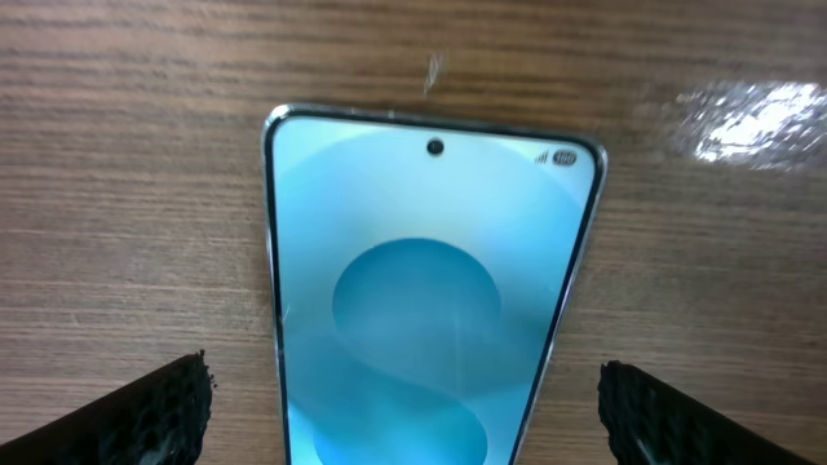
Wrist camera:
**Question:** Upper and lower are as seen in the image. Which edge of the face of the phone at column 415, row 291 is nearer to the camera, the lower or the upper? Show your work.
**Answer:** Normal (right, down, forward): x=-0.01, y=0.42, z=-0.91
Result: The upper edge.

